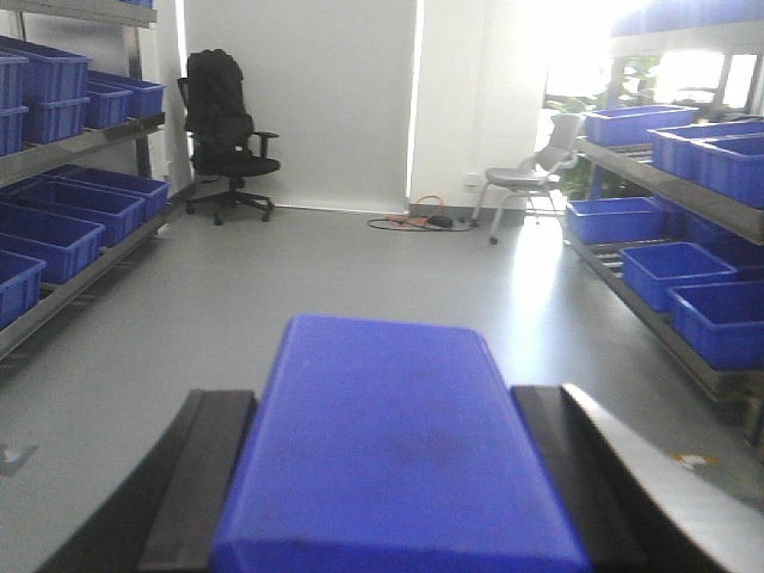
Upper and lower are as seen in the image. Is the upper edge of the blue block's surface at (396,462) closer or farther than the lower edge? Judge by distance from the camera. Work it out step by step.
Normal (right, down, forward): (0.04, -0.92, -0.39)
Result: Farther.

